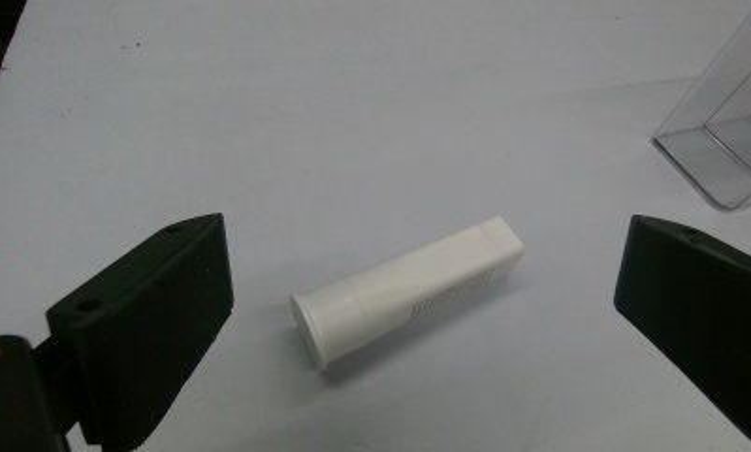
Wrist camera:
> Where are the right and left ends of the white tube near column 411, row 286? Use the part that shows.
column 518, row 236 and column 302, row 336
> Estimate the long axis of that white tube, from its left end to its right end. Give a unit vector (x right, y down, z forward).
[0.88, -0.34, 0.35]
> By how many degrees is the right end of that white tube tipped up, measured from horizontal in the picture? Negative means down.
25
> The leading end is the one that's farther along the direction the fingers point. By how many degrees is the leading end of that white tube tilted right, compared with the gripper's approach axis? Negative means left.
61
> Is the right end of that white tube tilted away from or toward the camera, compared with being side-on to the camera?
away
